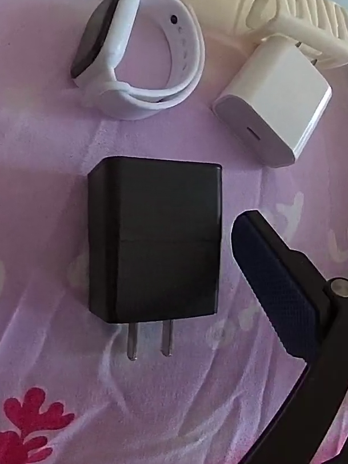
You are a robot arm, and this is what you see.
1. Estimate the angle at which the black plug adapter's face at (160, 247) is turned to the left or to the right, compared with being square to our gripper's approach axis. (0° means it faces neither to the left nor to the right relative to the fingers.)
13° right
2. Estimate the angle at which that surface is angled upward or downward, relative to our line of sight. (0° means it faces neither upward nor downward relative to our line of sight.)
2° down
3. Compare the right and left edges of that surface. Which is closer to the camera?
left
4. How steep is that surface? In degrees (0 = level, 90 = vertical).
6°
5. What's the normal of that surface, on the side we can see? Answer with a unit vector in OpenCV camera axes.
[0.43, -0.01, -0.90]
